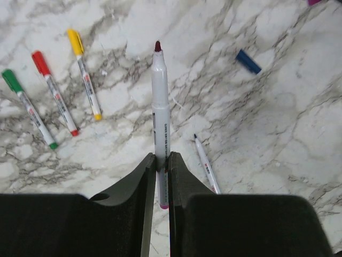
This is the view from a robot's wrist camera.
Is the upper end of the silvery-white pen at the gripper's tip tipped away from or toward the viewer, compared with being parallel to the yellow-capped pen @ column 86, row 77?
toward the viewer
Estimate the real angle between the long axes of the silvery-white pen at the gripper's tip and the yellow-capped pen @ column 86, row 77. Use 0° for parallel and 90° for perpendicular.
36°
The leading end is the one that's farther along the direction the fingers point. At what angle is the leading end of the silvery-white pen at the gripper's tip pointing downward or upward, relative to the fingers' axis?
upward by 71°
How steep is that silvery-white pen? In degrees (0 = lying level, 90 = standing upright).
31°
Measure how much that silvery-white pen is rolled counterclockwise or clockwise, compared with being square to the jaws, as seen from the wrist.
0°
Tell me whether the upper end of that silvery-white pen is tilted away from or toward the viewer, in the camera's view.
toward the viewer
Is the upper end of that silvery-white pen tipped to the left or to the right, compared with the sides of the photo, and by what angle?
to the left by 2°
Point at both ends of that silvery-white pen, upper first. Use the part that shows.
column 158, row 41 and column 163, row 208
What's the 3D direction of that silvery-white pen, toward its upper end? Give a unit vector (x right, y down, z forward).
(0.00, -0.86, -0.50)
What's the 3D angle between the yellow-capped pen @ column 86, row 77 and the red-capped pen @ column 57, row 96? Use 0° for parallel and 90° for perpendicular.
9°
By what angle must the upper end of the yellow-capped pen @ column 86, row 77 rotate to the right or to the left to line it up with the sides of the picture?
turn it to the right by 17°
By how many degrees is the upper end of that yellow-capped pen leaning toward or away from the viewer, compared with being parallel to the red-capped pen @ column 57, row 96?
toward the viewer by 3°
